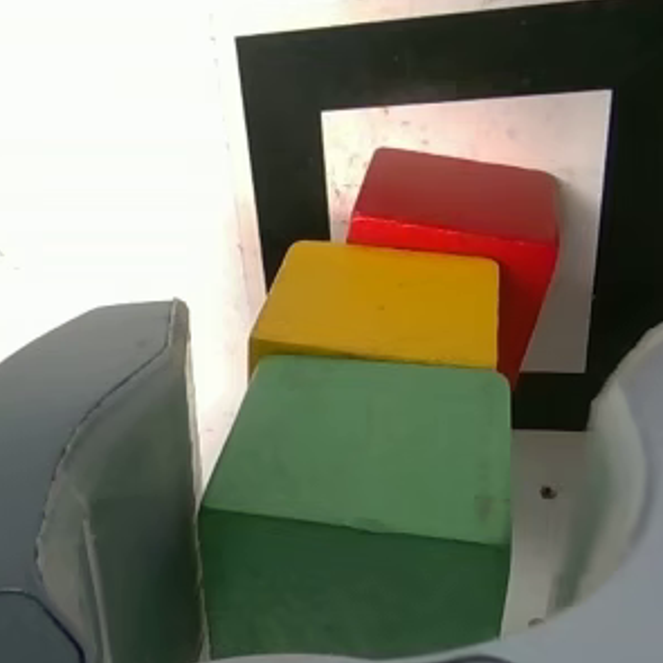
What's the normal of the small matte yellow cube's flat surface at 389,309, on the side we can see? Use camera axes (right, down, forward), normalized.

x=0.04, y=-0.85, z=-0.53

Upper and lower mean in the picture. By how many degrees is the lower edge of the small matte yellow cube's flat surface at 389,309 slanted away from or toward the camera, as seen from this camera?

60° toward

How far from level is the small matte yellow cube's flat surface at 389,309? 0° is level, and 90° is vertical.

89°

